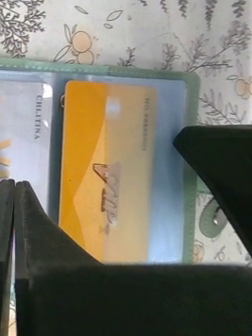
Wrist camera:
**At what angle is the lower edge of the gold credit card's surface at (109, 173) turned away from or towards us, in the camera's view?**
9 degrees away from us.

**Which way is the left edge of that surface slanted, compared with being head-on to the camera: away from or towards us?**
Towards us.

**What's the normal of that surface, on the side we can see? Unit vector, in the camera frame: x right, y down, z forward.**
[0.67, 0.11, -0.73]

